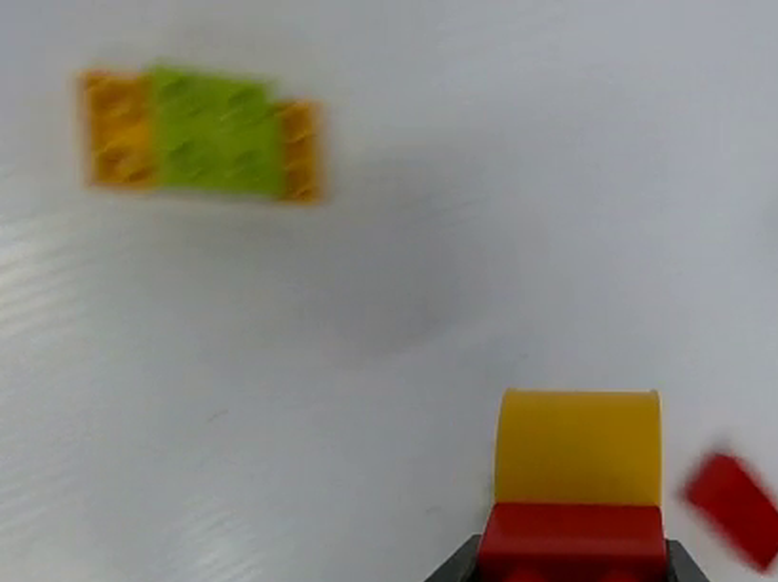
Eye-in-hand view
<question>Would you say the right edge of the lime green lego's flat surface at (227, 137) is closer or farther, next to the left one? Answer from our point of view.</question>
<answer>Farther</answer>
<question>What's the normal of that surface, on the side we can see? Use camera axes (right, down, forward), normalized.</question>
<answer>x=0.36, y=0.06, z=-0.93</answer>
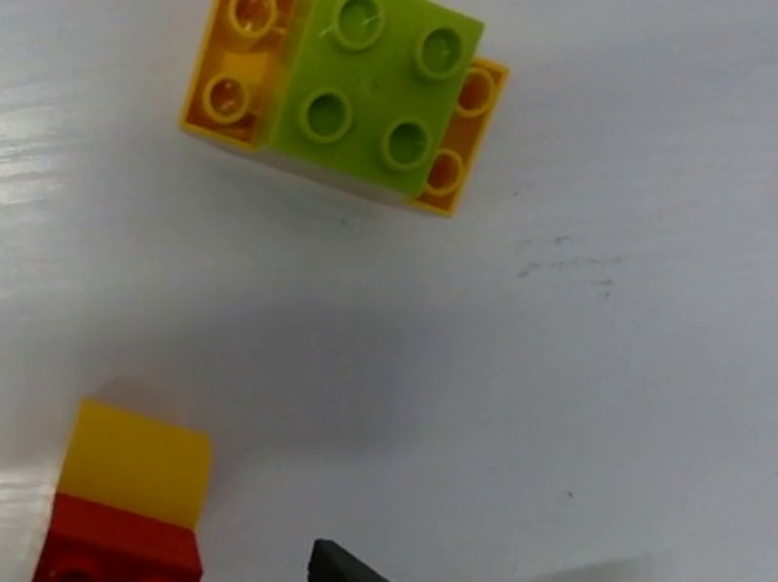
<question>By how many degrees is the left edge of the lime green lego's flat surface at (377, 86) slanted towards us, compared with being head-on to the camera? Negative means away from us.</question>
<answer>17</answer>
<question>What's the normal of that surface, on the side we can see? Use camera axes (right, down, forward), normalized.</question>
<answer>x=0.31, y=0.18, z=-0.93</answer>
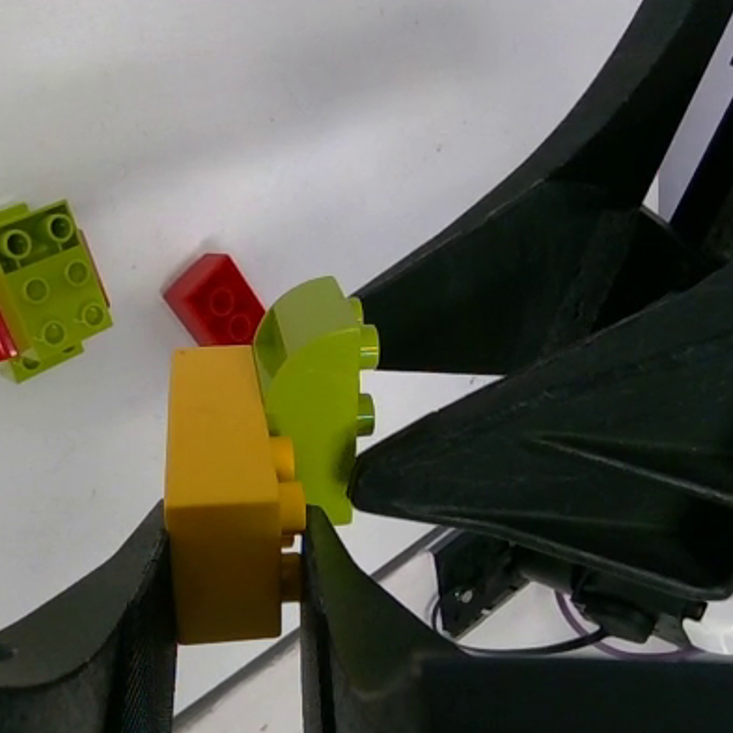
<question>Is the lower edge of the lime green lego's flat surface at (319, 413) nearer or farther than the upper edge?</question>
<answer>Farther</answer>
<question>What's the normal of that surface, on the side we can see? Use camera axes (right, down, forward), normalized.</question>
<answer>x=0.28, y=0.39, z=-0.88</answer>
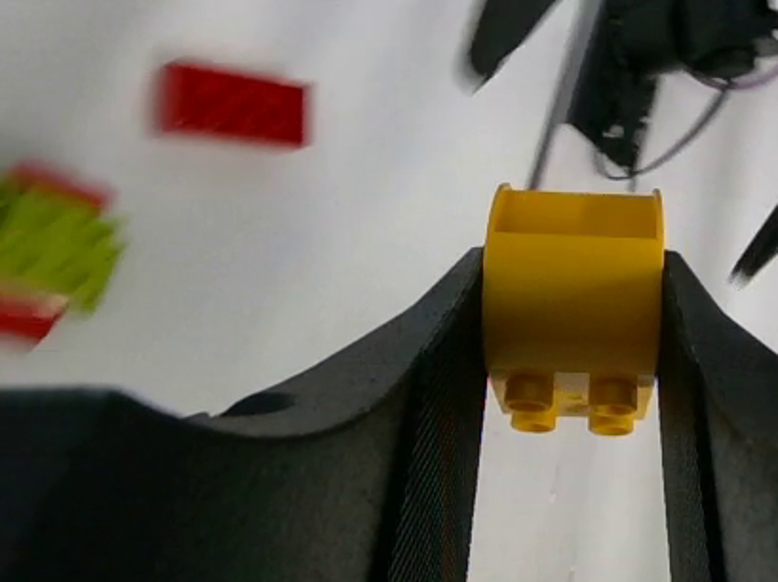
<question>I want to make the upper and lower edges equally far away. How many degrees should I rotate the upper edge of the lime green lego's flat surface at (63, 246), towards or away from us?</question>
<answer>Turn it towards us by 5°</answer>
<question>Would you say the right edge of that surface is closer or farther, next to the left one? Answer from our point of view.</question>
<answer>Farther</answer>
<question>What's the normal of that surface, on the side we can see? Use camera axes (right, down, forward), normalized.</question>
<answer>x=0.56, y=-0.04, z=-0.82</answer>
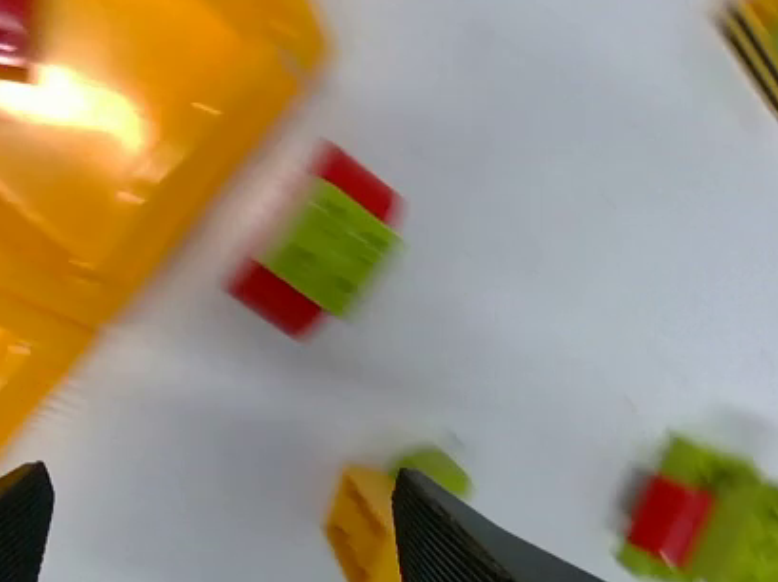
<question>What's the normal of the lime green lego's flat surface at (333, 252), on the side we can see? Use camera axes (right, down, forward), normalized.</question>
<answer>x=0.37, y=0.18, z=-0.91</answer>
